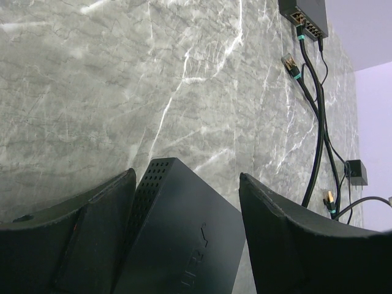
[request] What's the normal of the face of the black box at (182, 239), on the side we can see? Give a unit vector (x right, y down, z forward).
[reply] [0.71, -0.08, -0.69]
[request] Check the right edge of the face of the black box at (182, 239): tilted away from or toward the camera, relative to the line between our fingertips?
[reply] Away.
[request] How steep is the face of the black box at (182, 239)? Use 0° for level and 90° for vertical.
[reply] 0 deg.
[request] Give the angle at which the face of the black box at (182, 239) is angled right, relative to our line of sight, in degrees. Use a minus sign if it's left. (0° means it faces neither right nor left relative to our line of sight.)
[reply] 44
